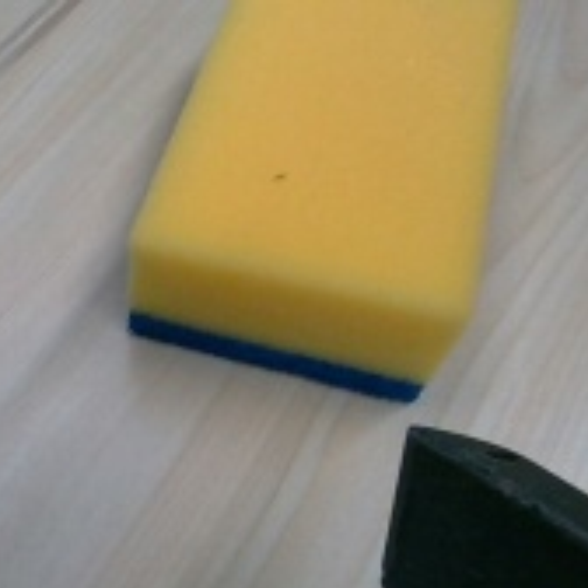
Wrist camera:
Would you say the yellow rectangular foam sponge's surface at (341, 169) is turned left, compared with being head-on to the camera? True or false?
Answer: False.
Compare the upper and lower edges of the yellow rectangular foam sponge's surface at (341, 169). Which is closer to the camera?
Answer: The lower edge.
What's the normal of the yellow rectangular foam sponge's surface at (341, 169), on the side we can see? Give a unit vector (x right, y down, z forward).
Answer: (0.19, -0.61, -0.77)
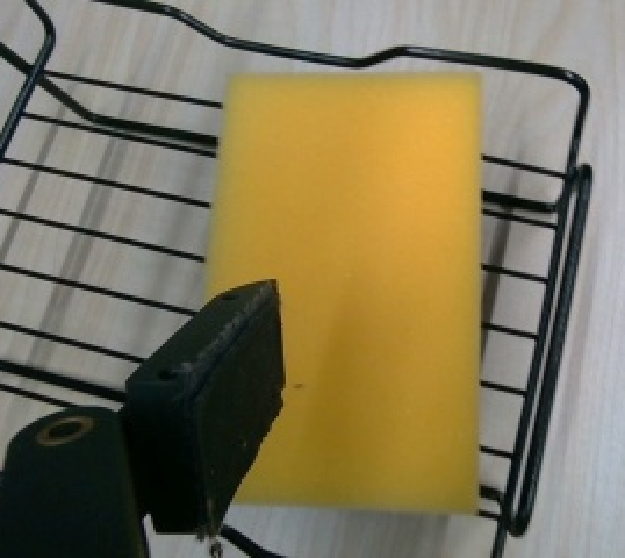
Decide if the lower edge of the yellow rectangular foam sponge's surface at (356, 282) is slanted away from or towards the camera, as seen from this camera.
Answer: Towards the camera.
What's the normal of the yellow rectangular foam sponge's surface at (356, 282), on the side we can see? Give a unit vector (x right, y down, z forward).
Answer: (-0.26, -0.19, -0.95)
